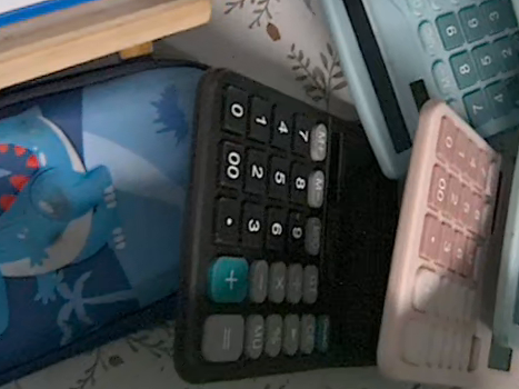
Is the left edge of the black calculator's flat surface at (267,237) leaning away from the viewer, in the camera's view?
No.
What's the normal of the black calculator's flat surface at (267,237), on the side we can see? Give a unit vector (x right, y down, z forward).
(0.80, -0.01, -0.59)
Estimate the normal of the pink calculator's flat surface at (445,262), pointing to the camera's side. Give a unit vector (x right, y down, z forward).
(0.79, 0.09, -0.61)
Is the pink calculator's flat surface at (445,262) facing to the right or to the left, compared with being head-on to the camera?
To the right.
